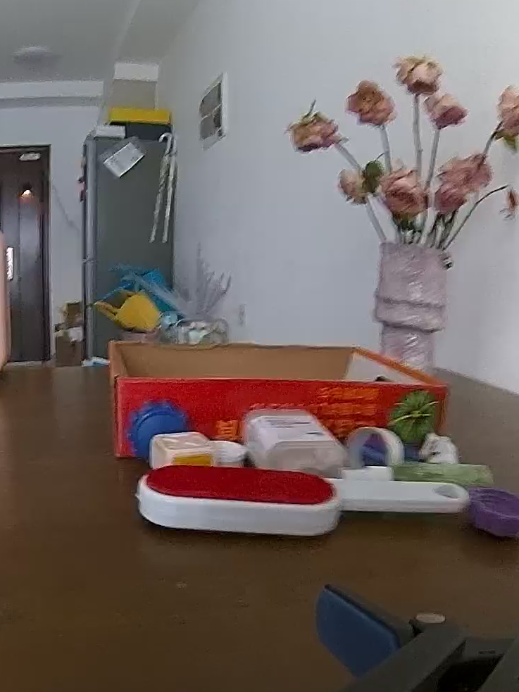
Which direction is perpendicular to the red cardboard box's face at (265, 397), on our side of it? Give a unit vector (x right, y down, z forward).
(0.28, 0.14, -0.95)
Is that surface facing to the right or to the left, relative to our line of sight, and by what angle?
17 degrees to the right
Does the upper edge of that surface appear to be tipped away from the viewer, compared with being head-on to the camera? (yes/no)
No
